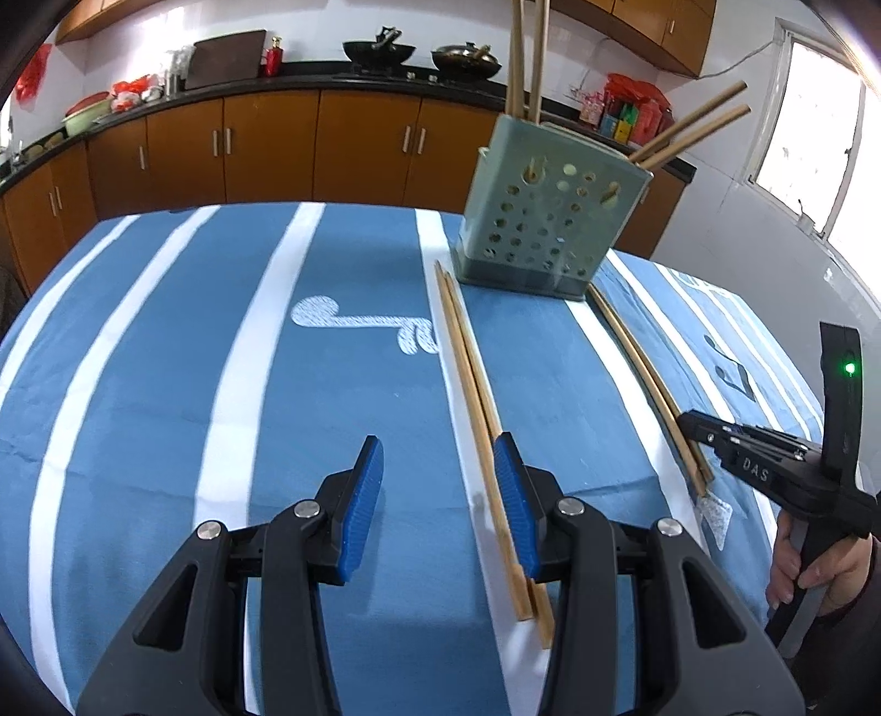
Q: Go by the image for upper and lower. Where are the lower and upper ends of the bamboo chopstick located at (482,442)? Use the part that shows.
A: (522,620) and (436,262)
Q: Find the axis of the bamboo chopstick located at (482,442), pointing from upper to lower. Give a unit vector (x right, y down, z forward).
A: [0.15, 0.75, -0.65]
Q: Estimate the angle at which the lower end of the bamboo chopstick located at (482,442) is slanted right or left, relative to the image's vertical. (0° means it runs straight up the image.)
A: right by 13°
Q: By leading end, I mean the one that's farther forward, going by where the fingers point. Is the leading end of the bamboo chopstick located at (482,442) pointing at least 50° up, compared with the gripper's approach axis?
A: no
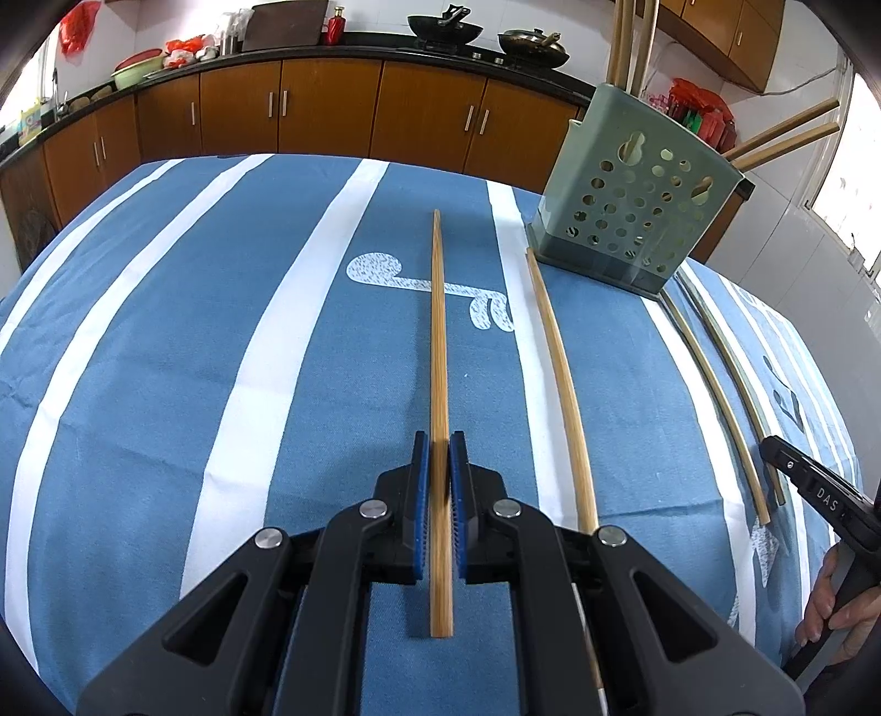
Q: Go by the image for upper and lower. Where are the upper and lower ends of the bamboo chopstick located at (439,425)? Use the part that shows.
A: (437,210) and (441,637)
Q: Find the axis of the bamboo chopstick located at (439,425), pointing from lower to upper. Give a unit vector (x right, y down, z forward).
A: [-0.01, -0.76, 0.65]
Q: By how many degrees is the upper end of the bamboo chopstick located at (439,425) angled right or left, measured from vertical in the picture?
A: left by 1°
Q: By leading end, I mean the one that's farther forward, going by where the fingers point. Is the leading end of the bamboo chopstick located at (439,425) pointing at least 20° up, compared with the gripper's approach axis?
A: yes
